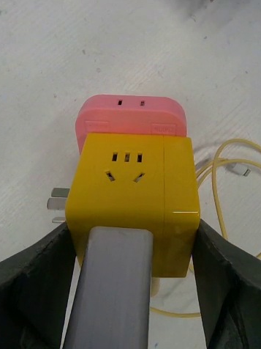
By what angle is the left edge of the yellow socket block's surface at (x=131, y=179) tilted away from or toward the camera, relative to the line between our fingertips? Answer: toward by 1 degree
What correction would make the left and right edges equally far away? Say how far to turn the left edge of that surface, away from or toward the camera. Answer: turn it toward the camera by 2 degrees
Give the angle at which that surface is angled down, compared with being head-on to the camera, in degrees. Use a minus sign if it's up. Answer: -44
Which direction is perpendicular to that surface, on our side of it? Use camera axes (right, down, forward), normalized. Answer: [-0.03, -0.71, -0.71]
